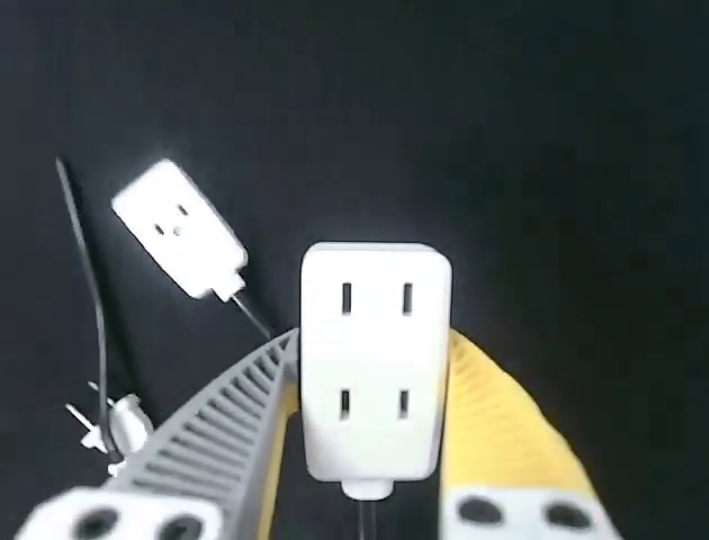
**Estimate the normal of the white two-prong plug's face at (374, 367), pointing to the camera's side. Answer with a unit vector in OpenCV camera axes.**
[-0.01, 0.18, -0.98]

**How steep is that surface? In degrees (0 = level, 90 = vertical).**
11°

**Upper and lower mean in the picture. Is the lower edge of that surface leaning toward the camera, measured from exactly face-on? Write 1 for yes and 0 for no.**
0

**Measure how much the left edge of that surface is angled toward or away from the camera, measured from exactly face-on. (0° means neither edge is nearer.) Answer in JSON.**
{"direction": "toward", "degrees": 2}

